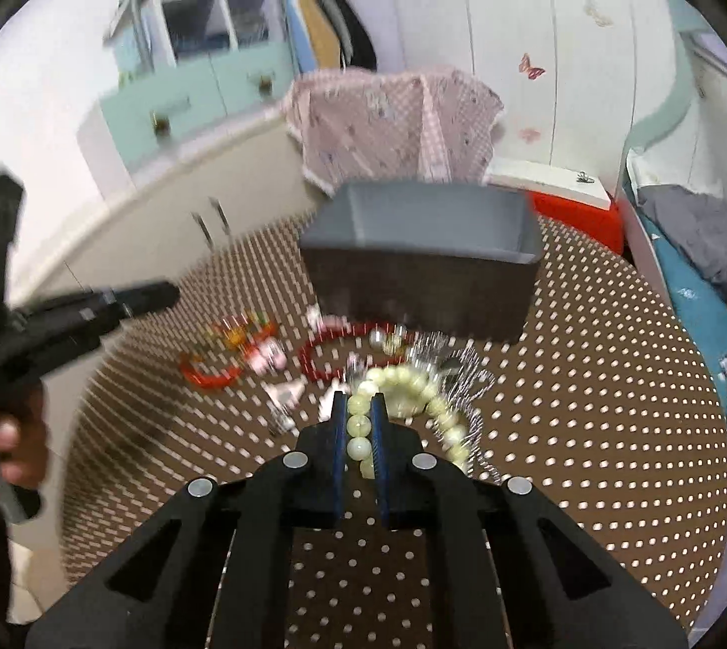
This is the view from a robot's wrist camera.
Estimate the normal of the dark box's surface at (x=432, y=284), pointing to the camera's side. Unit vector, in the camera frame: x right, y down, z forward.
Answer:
x=-0.30, y=0.73, z=-0.61
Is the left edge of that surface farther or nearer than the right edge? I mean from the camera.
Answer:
farther
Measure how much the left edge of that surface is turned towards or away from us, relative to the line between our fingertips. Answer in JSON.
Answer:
{"direction": "away", "degrees": 19}
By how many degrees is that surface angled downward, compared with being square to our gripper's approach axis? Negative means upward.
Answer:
36
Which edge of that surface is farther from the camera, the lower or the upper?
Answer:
lower
